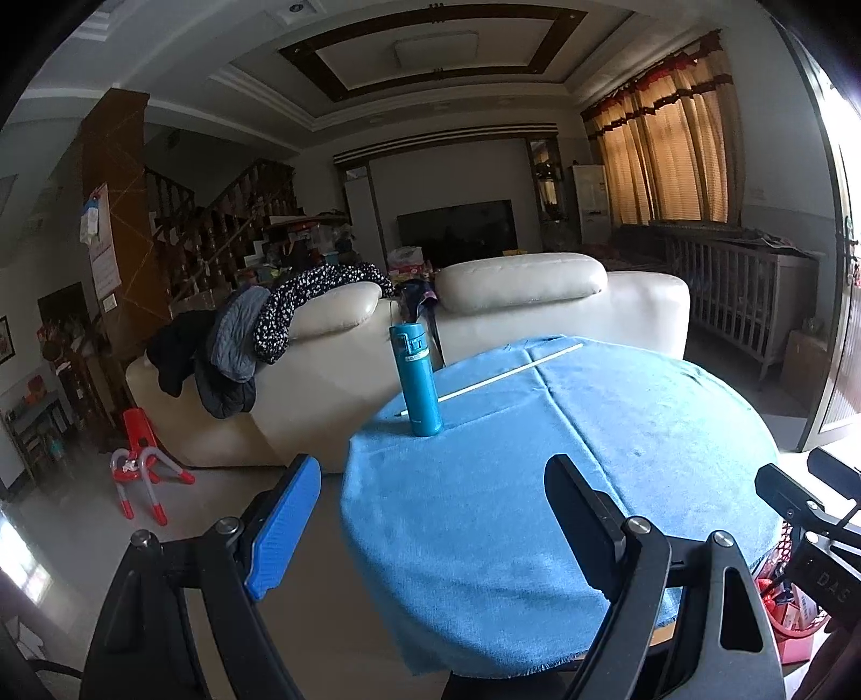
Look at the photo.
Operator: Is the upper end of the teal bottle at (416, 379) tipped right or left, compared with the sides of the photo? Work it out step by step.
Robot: Ends: upper (404, 322); lower (428, 436)
Result: left
